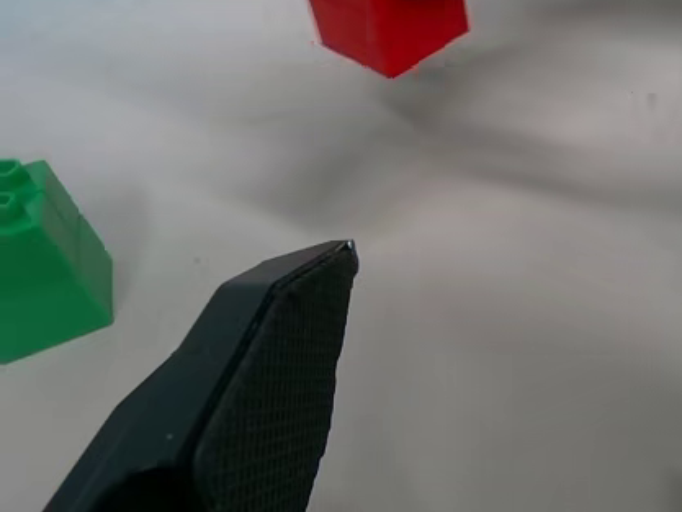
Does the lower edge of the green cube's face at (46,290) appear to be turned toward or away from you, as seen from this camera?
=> away
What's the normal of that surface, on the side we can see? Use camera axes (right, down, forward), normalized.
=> x=0.25, y=0.65, z=-0.72
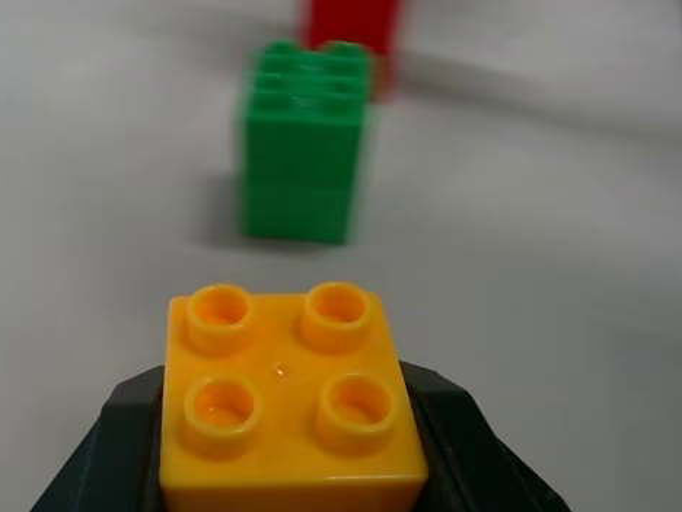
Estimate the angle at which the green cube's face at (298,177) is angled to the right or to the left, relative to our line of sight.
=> 5 deg left
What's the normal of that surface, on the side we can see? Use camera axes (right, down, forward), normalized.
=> x=-0.02, y=0.64, z=-0.77
